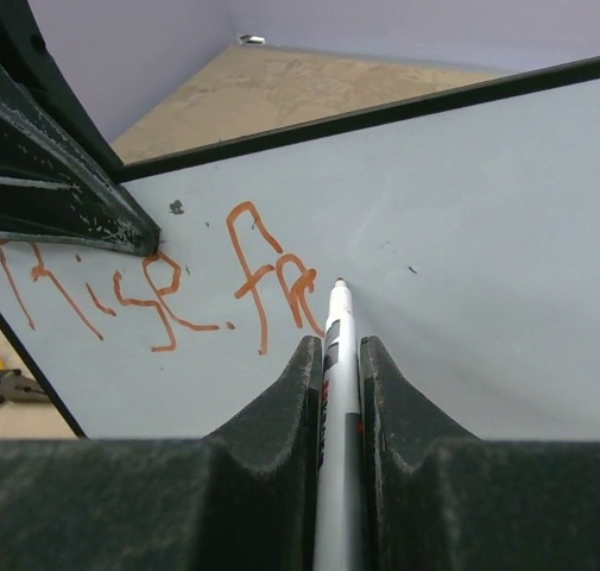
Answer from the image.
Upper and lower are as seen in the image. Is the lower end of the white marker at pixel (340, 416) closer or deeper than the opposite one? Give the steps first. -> Ends: lower (339, 570); upper (341, 278)
Axis, upper to lower (right, down, forward): [-0.08, 0.35, -0.93]
Result: closer
